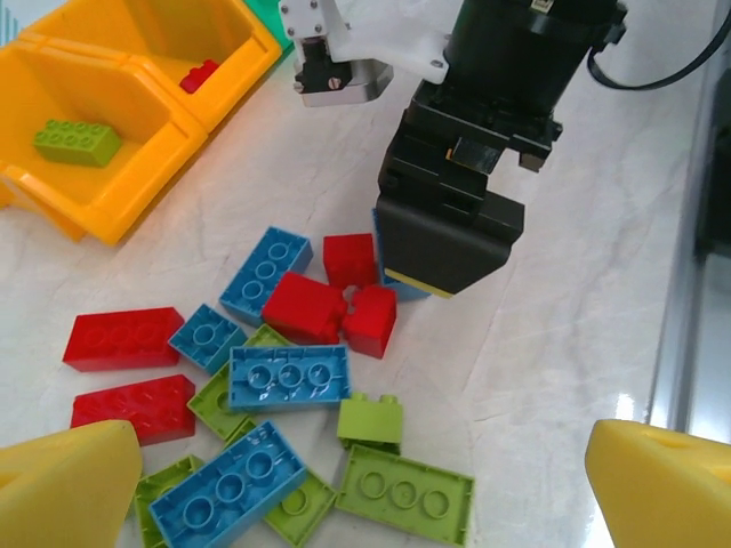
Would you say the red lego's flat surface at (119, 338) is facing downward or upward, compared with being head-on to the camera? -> up
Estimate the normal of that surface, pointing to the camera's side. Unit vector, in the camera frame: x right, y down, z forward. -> x=-0.05, y=-0.52, z=-0.86
